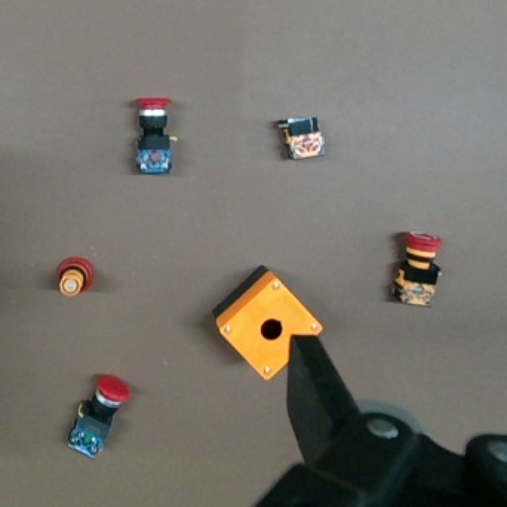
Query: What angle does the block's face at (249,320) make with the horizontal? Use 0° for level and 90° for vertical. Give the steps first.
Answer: Normal (right, down, forward): [0.19, 0.18, -0.97]
Up: [0.20, 0.20, -0.96]
Result: 1°
